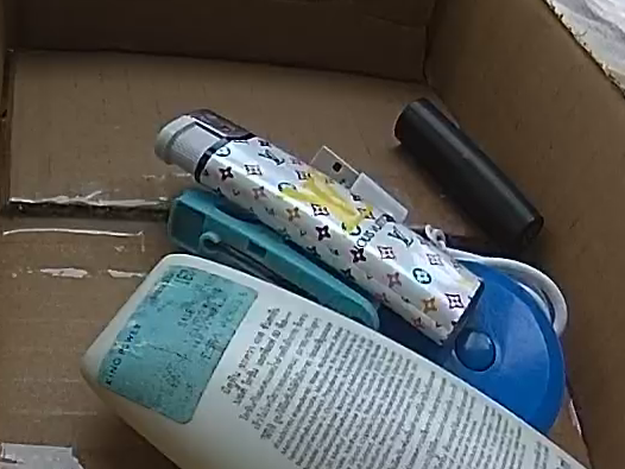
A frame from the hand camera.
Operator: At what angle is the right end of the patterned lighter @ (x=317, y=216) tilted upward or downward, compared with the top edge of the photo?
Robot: Down by 32°.
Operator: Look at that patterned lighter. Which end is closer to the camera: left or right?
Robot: Right.
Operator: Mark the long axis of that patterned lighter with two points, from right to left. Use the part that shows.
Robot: (x=463, y=317) and (x=161, y=128)
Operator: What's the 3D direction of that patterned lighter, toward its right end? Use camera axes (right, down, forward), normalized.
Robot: x=0.85, y=0.50, z=-0.16
